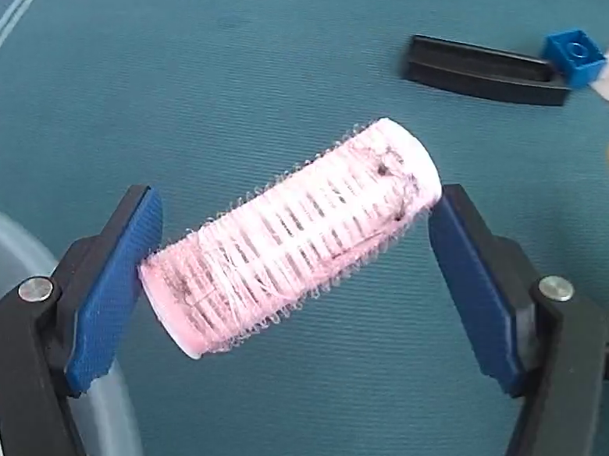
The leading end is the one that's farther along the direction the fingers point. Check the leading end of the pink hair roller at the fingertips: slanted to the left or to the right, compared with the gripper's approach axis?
To the right.
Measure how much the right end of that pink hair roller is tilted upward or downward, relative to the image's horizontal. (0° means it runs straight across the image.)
Upward by 34 degrees.
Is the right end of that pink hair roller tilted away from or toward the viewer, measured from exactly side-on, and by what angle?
Away from the viewer by 11 degrees.
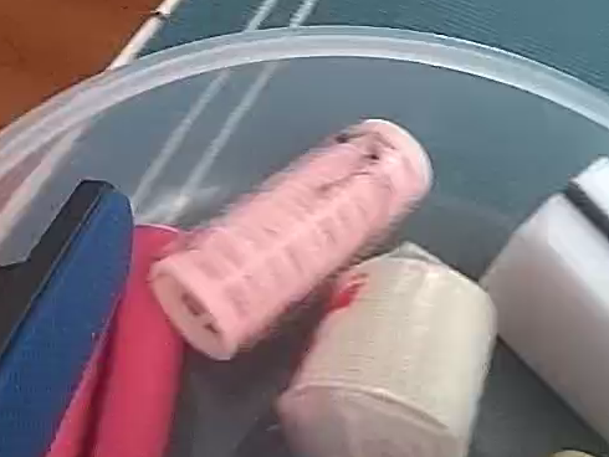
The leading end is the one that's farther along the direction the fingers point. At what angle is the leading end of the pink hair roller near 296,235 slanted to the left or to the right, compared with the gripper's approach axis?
To the right by 40 degrees.
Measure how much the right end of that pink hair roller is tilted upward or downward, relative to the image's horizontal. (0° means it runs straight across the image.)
Upward by 38 degrees.
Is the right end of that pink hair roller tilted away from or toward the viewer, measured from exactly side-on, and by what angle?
Away from the viewer by 29 degrees.
